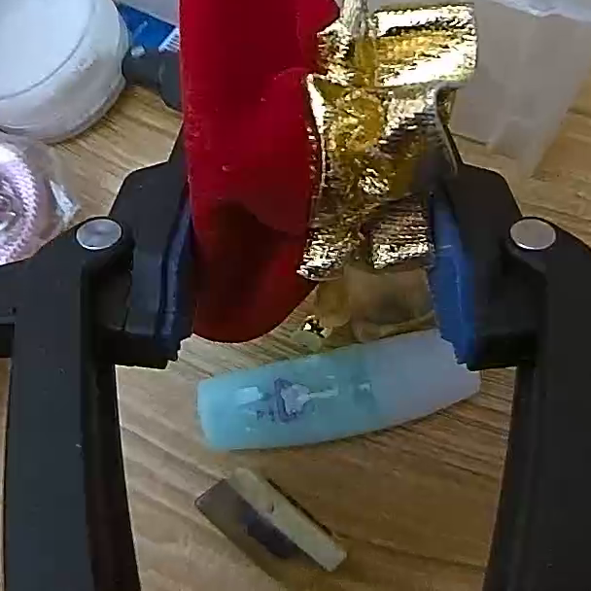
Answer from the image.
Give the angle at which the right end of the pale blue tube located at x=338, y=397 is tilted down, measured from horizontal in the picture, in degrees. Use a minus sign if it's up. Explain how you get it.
Ends: right x=472, y=357; left x=201, y=422
Result: -13
